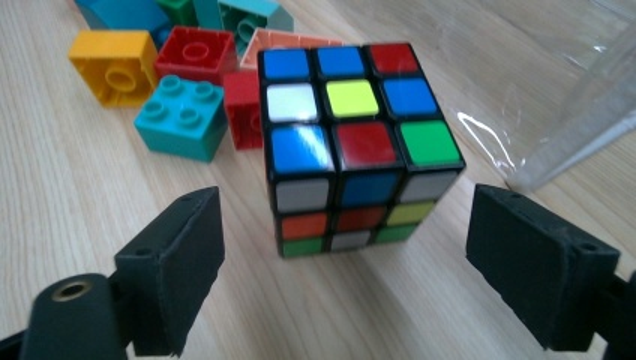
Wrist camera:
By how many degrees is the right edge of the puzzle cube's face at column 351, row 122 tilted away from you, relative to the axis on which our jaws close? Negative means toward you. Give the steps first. Normal (right, down, forward): [0.06, -0.52, -0.85]
Line between the fingertips: [1.00, 0.01, 0.01]
Result: 3
